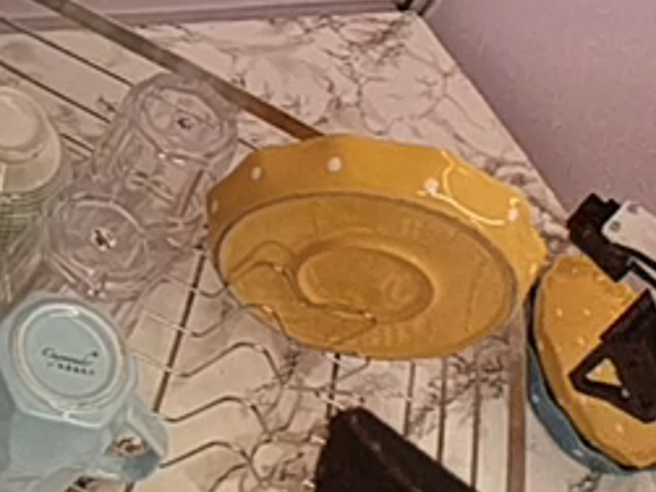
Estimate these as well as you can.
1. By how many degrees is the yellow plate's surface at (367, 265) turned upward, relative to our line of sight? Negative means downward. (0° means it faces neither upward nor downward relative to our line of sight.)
-55
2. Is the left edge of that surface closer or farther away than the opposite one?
farther away
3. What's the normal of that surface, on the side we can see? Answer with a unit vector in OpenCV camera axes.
[-0.16, 0.80, -0.58]
